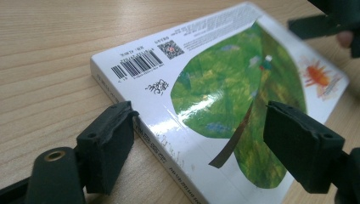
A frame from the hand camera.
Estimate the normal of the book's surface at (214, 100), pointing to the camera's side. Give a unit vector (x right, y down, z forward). (0.23, -0.47, -0.85)
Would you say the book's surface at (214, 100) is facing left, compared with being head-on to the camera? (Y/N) N
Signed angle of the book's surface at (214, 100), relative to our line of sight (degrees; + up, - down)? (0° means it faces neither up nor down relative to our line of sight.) 31
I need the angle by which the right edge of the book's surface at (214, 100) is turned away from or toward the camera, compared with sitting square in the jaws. away from the camera by 13 deg
